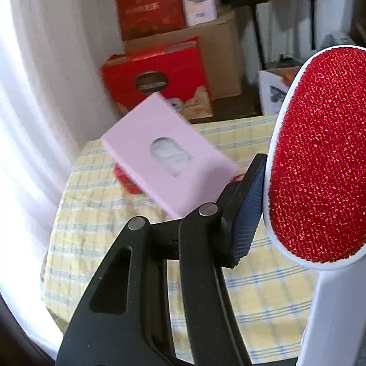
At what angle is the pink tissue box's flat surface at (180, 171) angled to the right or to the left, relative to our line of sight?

right by 4 degrees

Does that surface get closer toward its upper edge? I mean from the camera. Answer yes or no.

no

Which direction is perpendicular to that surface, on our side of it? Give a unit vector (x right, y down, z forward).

x=0.08, y=-0.31, z=-0.95

